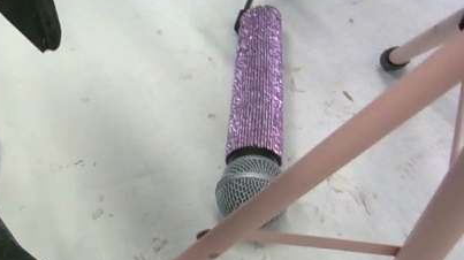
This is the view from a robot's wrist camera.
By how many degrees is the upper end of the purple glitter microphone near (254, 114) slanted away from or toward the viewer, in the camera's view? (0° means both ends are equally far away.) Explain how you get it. Ends: upper (267, 6); lower (241, 218)
Axis, lower to upper (right, down, forward): x=0.09, y=-0.72, z=0.69
Result: away from the viewer by 47 deg
